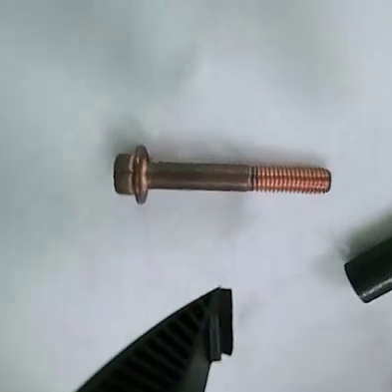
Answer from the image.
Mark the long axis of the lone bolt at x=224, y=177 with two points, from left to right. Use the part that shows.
x=113, y=174 and x=331, y=180
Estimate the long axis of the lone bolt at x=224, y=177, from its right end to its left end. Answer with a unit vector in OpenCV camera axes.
[-0.99, -0.02, 0.11]
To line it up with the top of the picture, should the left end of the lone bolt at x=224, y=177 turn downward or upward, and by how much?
Turn it 2 degrees downward
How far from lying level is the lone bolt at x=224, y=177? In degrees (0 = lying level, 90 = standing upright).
1 degree
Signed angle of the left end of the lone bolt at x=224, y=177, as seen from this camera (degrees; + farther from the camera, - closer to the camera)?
3
